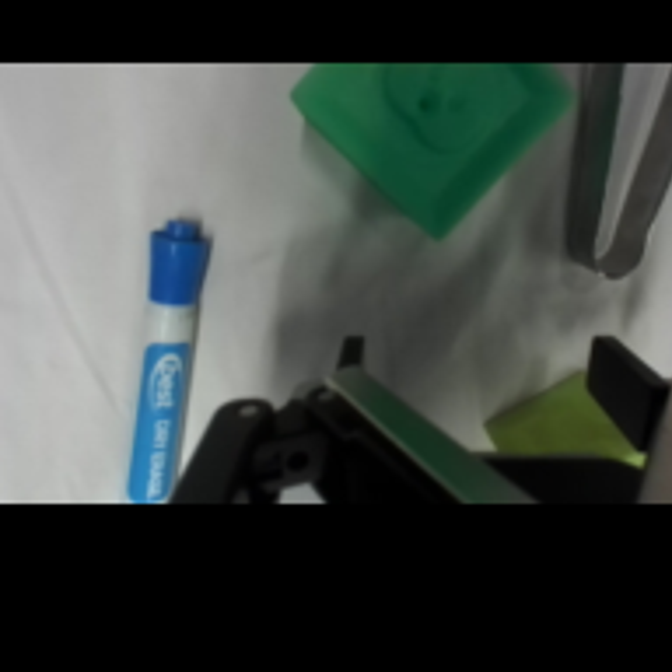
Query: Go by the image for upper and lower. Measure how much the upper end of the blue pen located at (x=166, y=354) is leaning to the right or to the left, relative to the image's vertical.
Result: 6° right.
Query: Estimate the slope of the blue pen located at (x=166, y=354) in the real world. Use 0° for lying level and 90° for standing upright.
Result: 1°.
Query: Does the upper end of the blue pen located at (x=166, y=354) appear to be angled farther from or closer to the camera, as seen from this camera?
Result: Closer.
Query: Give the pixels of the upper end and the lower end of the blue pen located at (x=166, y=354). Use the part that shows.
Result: (x=181, y=221) and (x=150, y=503)
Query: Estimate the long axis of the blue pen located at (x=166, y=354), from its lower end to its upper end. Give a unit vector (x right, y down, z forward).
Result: (0.18, -0.92, -0.35)
